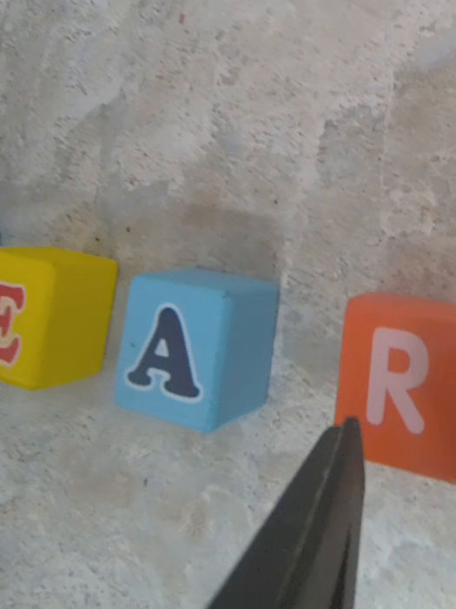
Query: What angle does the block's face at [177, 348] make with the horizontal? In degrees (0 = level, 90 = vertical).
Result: 1°
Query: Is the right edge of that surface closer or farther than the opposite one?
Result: Closer
